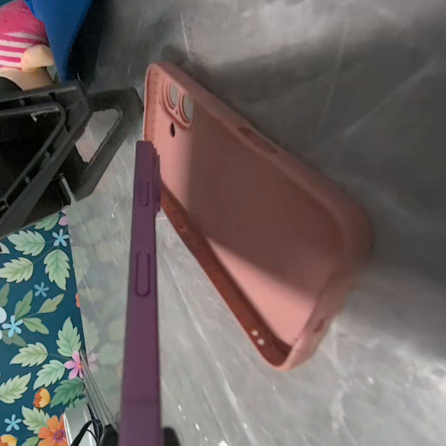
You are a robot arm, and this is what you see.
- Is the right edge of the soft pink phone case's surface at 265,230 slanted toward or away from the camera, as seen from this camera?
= toward the camera
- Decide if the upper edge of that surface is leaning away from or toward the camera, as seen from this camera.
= toward the camera
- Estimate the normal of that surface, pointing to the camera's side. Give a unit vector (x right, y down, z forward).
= [-0.82, 0.16, -0.54]
